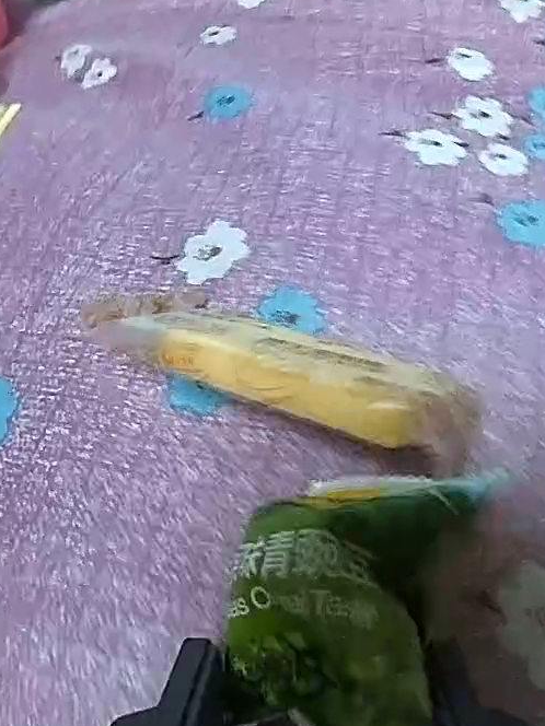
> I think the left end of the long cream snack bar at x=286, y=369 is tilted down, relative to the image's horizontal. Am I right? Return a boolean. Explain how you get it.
Ends: left x=96, y=314; right x=474, y=431
Result: false
